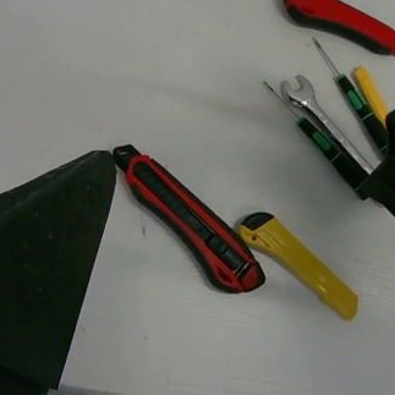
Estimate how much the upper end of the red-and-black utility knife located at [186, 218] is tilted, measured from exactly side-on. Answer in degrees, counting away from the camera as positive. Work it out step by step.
Ends: upper [116, 147]; lower [257, 289]
Axis, lower to upper (right, down, forward): (-0.71, -0.71, -0.01)
Result: -1
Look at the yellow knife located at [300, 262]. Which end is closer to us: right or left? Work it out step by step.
Ends: left [246, 215]; right [357, 311]
Axis, right to left (right, down, forward): (-0.76, -0.65, -0.10)
Result: the left end
